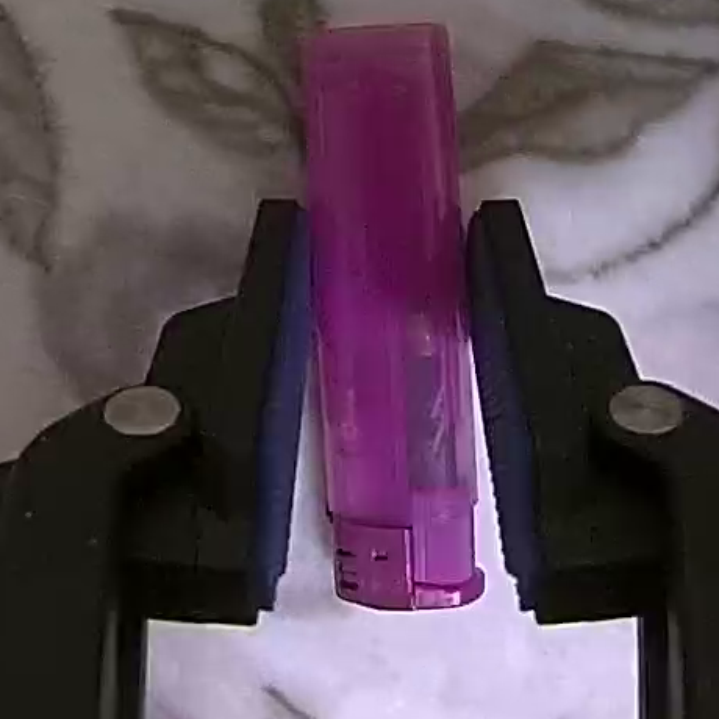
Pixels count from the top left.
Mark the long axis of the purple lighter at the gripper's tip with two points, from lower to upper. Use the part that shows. 409,612 and 369,24
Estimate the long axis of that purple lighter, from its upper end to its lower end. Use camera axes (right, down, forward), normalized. x=0.07, y=0.97, z=0.25
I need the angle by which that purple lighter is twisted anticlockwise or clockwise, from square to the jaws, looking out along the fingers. anticlockwise by 4 deg
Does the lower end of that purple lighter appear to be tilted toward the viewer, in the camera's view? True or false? false
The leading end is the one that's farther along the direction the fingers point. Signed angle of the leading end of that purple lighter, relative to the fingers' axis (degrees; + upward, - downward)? 67
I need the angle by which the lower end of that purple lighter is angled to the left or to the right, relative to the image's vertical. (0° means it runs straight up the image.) right by 4 deg
